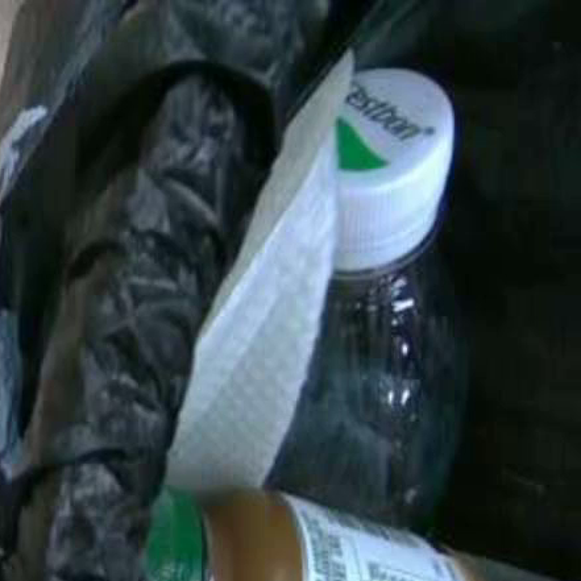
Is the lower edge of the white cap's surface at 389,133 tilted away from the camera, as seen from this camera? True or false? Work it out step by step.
Normal (right, down, forward): x=0.23, y=-0.59, z=-0.78
Result: False.

